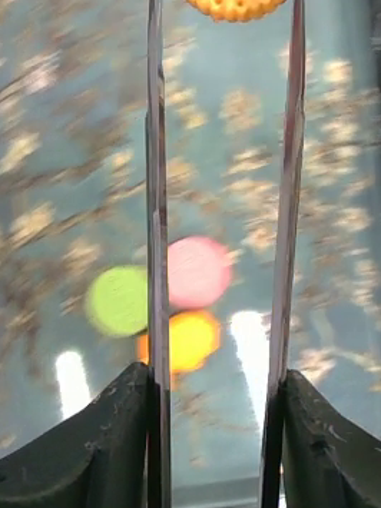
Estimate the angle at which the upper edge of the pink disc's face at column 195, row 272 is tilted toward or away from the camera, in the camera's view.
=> 6° away from the camera.
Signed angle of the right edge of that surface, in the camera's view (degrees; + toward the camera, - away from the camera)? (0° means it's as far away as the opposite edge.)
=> -4
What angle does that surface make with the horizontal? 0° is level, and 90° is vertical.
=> 4°.
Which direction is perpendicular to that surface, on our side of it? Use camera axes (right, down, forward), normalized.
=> x=0.07, y=-0.14, z=-0.99
